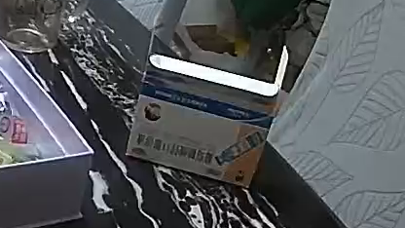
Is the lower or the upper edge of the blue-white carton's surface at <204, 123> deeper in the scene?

Lower

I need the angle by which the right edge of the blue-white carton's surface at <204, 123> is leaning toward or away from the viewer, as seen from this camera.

Toward by 2 deg

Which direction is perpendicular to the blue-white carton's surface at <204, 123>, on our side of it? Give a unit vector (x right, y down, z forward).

[-0.04, 0.42, -0.91]

